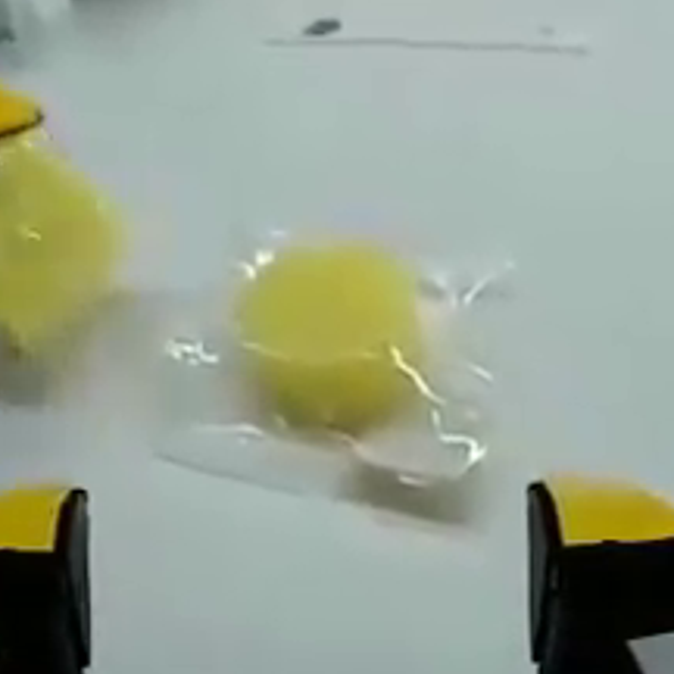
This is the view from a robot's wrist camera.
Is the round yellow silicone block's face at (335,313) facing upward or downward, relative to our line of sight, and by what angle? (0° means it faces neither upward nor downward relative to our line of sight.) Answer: Upward by 38°
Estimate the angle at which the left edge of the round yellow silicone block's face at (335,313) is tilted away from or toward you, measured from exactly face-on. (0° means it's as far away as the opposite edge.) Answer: Away from me by 14°
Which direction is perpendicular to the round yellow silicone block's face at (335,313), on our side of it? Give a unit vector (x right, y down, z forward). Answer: x=-0.19, y=-0.58, z=-0.79
